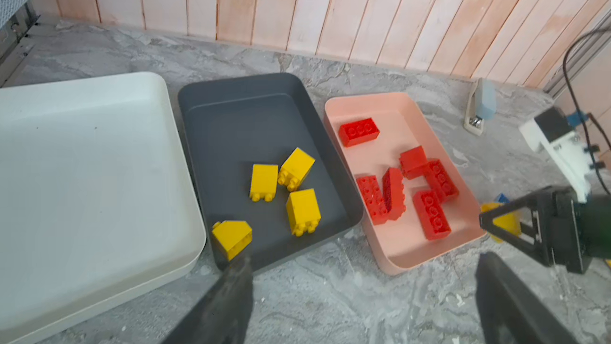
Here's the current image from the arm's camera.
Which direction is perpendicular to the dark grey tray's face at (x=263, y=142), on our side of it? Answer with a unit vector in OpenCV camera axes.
(0.19, -0.54, -0.82)
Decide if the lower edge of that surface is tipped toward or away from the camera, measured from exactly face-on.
toward the camera
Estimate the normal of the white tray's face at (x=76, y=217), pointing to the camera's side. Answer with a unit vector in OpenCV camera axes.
(0.17, -0.52, -0.84)
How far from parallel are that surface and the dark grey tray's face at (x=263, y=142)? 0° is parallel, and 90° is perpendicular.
1°
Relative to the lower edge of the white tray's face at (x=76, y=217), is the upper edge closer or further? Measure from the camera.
further
